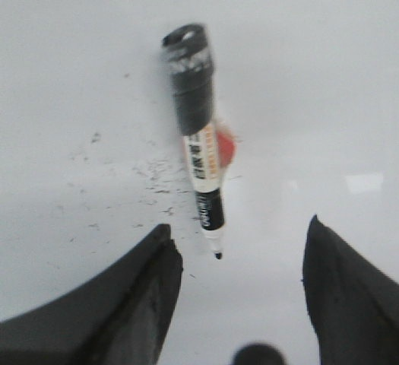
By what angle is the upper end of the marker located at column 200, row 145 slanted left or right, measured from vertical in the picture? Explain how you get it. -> Ends: upper column 183, row 24; lower column 217, row 259
Result: 8° left
